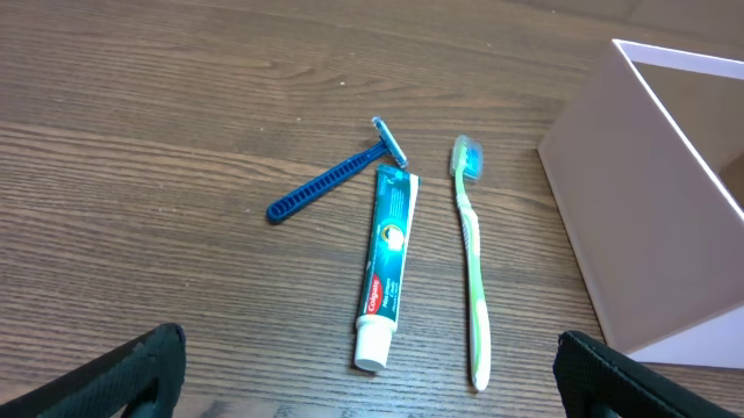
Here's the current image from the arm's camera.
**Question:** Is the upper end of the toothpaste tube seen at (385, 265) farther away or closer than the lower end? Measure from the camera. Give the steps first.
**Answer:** Ends: upper (400, 167); lower (368, 370)
Axis, lower to upper (right, down, forward): x=0.15, y=-0.74, z=0.66
Result: farther away

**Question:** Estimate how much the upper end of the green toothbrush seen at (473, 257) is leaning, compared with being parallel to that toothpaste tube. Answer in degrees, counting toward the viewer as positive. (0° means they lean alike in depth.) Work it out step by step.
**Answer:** Ends: upper (460, 135); lower (486, 390)
Axis, lower to upper (right, down, forward): x=0.08, y=-0.78, z=0.62
Other ends: upper (400, 167); lower (368, 370)
Other axis, lower to upper: x=0.15, y=-0.74, z=0.66
Result: 4

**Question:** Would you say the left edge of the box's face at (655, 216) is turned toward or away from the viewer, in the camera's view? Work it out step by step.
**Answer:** Normal (right, down, forward): x=-0.99, y=-0.13, z=-0.11
Result: away from the viewer

